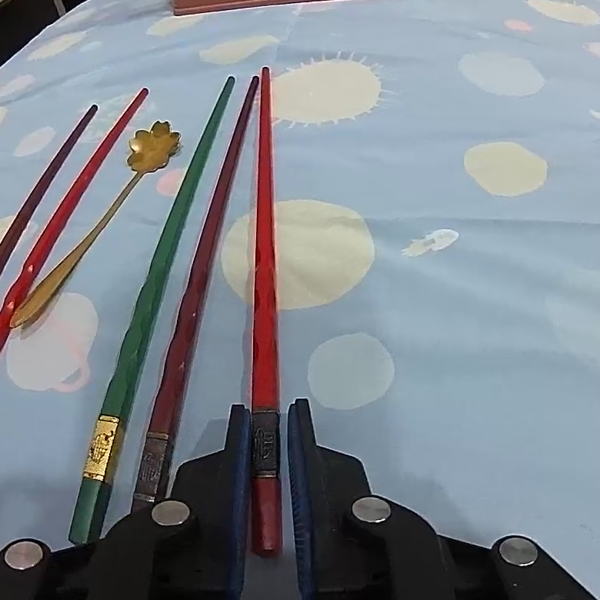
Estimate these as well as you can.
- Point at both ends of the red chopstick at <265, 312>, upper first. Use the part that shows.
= <265, 68> and <266, 555>
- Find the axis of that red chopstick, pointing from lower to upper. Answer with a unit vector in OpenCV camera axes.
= x=-0.04, y=-0.80, z=0.60
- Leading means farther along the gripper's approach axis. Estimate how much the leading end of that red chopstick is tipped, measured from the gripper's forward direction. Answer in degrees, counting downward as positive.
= -39
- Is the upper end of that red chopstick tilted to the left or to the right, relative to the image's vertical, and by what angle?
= 0°
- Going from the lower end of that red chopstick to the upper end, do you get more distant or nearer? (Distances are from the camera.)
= more distant
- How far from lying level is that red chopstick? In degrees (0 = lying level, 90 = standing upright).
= 0°
